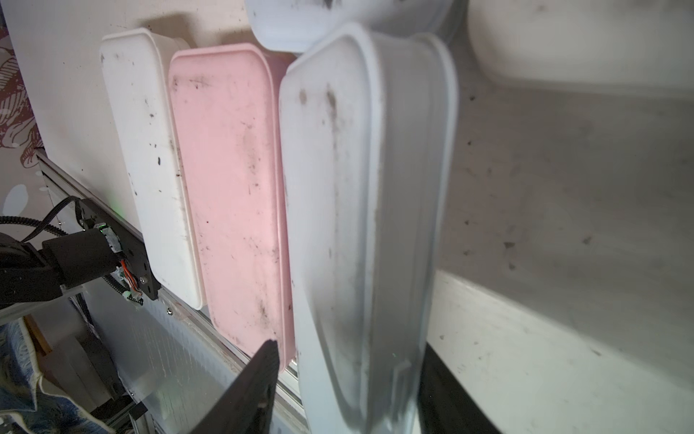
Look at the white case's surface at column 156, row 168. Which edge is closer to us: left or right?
Right

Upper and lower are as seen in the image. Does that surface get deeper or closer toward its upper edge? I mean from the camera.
Closer

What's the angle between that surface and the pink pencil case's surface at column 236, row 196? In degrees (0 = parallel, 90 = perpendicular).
0°

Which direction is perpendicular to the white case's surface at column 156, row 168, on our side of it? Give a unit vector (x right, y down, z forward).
x=-0.48, y=0.30, z=-0.82

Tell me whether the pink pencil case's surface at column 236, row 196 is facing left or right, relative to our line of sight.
Left

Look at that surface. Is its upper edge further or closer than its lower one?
Closer

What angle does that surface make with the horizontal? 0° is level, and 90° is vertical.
1°

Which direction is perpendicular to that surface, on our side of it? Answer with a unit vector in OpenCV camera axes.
x=-0.48, y=0.30, z=-0.83

